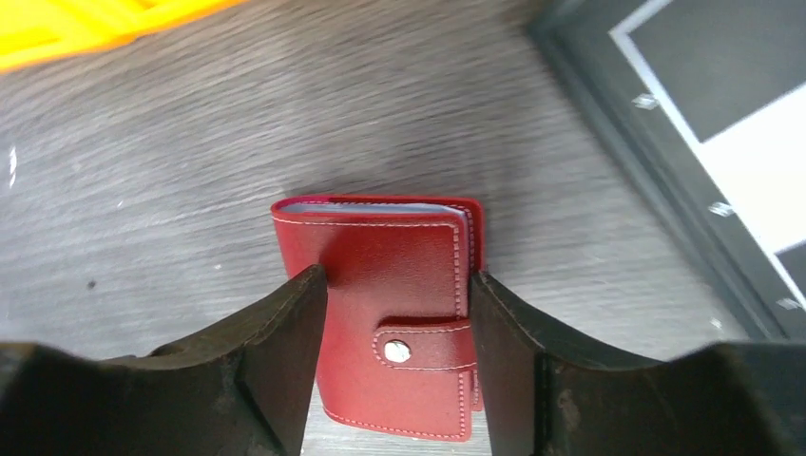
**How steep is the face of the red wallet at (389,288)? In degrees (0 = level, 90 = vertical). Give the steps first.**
Normal (right, down, forward): [-0.26, 0.41, -0.88]
Up: [-0.26, 0.45, -0.85]
Result: 3°

